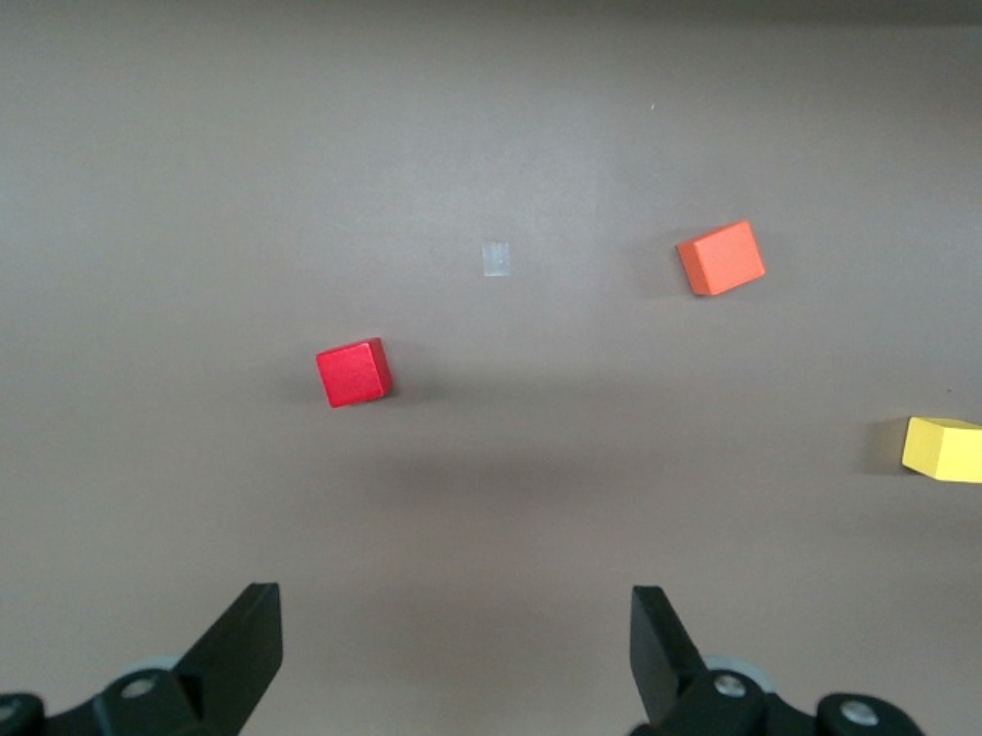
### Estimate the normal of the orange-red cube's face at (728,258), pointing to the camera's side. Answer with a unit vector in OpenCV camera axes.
(-0.01, 0.14, -0.99)

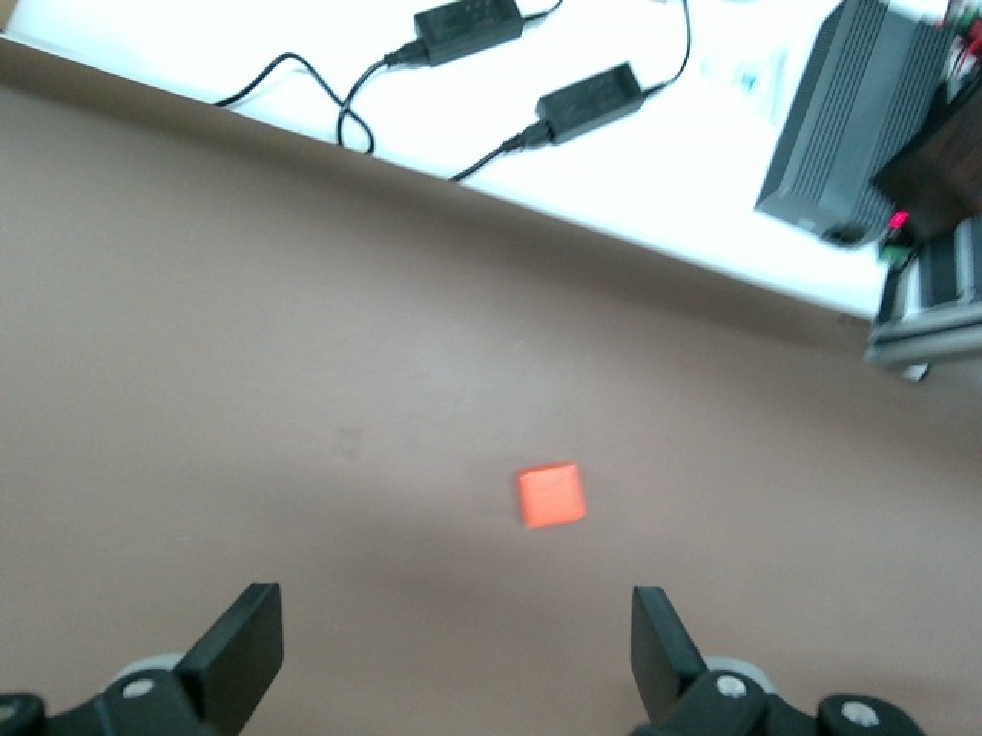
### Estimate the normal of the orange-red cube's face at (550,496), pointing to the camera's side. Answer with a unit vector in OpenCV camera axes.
(0.08, -0.12, -0.99)

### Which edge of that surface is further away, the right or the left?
right

